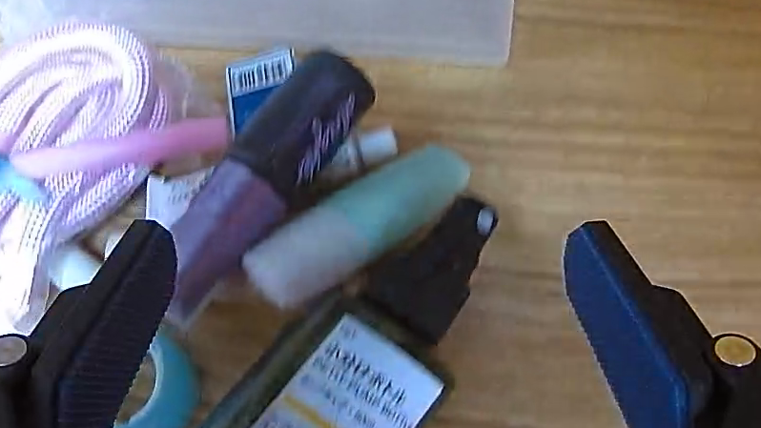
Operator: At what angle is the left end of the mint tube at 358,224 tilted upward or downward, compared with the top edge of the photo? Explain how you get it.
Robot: Ends: left 255,291; right 460,153
Result: 34° downward
